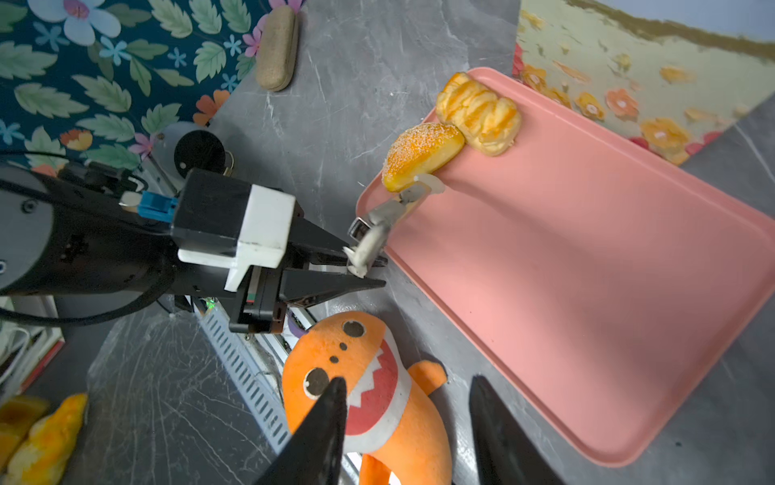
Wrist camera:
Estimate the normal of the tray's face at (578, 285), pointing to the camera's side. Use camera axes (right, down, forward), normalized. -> x=-0.34, y=-0.23, z=-0.91
